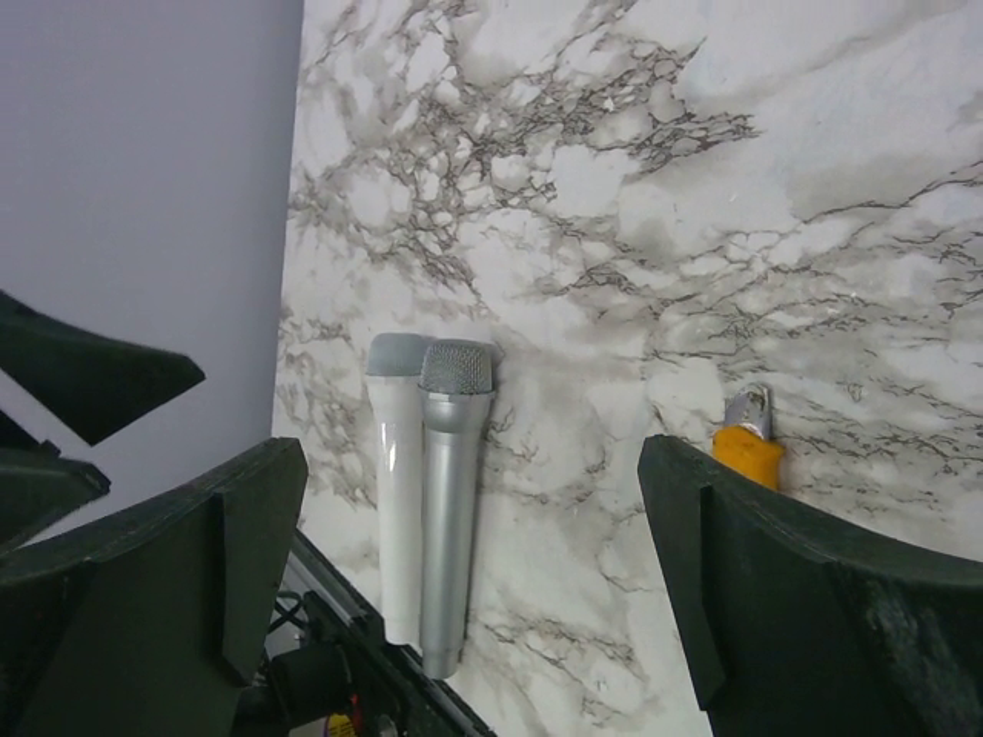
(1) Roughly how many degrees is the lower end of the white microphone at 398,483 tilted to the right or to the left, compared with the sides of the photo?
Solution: to the right by 3 degrees
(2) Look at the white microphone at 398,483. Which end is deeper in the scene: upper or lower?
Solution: the lower end
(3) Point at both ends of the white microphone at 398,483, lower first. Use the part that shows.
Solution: 406,644 and 392,333
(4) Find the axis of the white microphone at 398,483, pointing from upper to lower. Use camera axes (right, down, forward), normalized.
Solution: (0.02, 0.99, 0.12)
